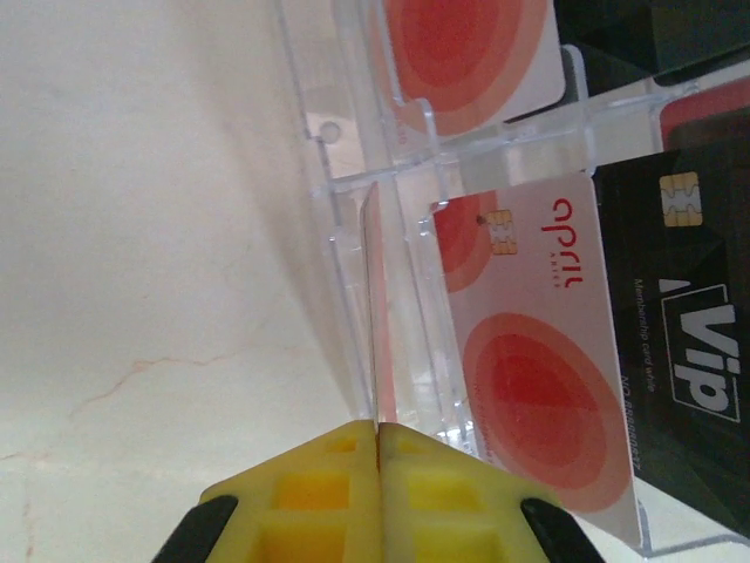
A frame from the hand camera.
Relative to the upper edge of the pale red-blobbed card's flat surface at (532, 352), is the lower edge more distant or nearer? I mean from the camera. More distant
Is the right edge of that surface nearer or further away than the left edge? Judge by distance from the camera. Nearer
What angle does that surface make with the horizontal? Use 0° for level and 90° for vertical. 62 degrees
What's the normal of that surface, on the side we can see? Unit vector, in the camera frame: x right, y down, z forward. [-0.81, 0.20, -0.55]
